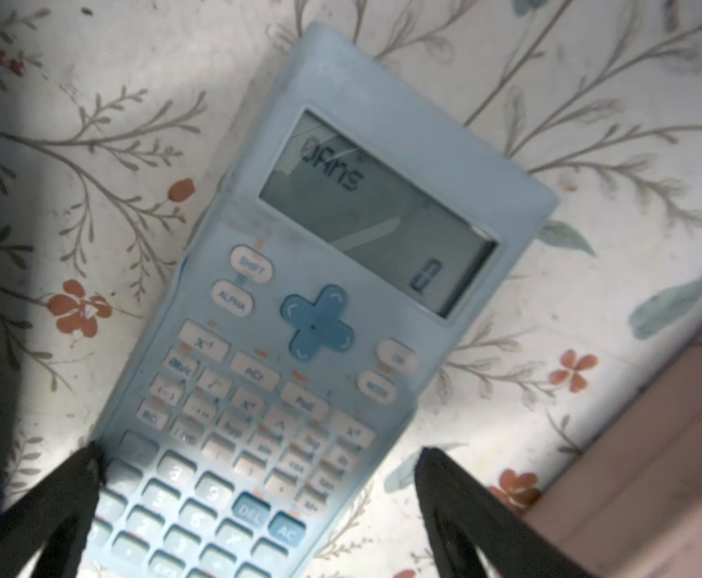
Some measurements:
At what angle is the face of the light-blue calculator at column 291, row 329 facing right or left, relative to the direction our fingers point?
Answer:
Left by 1 degree
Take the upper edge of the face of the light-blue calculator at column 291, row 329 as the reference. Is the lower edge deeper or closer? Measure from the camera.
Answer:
Deeper
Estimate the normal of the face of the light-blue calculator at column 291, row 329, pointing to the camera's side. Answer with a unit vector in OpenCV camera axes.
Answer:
x=0.25, y=0.22, z=-0.94
